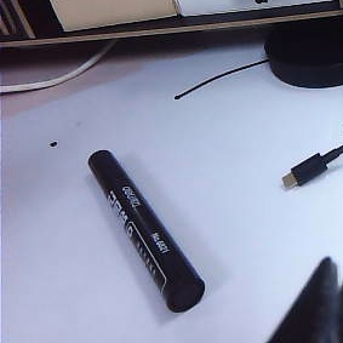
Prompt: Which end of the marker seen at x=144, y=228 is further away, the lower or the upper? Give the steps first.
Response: Ends: upper x=95, y=152; lower x=193, y=305
Axis, lower to upper (right, down, forward): [-0.37, -0.47, 0.80]
Result: upper

